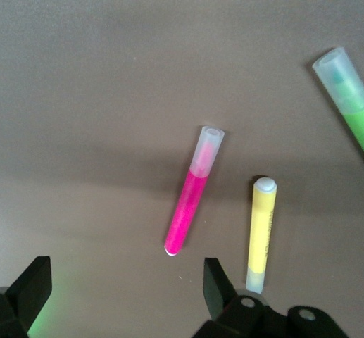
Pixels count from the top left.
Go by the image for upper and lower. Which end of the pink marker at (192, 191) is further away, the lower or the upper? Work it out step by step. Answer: Ends: upper (215, 128); lower (168, 254)
Axis, lower to upper (right, down, forward): x=0.25, y=-0.80, z=-0.54
Result: the lower end
